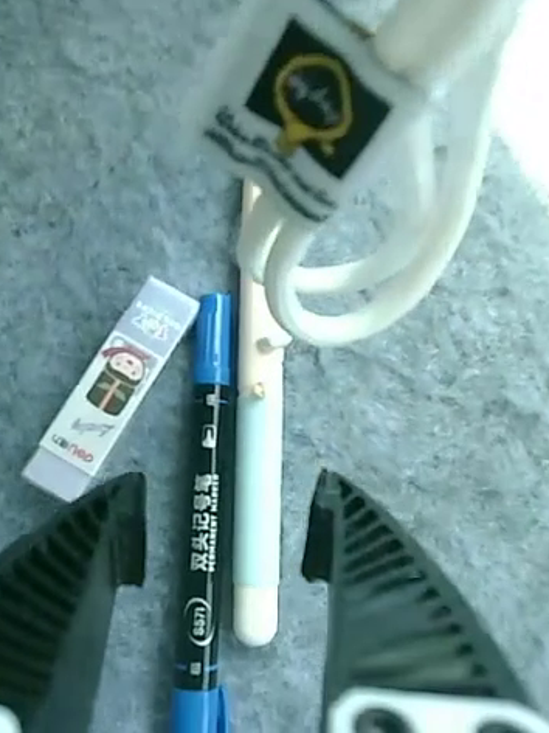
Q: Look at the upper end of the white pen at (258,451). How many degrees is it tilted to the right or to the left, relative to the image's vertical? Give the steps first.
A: Ends: upper (260,270); lower (257,645)
Result: 0°.
